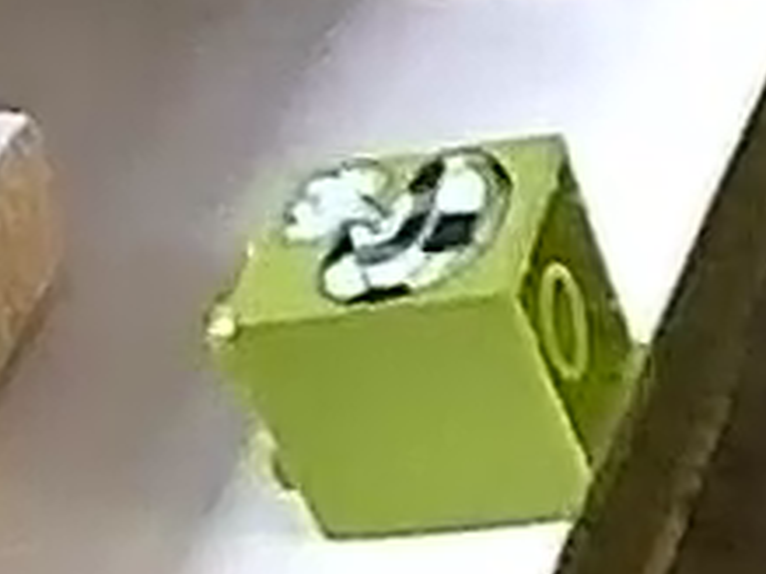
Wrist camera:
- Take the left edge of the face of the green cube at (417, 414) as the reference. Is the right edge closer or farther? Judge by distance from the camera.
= closer
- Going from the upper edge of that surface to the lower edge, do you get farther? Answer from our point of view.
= yes
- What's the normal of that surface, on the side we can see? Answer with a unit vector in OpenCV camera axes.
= [-0.25, 0.57, -0.78]
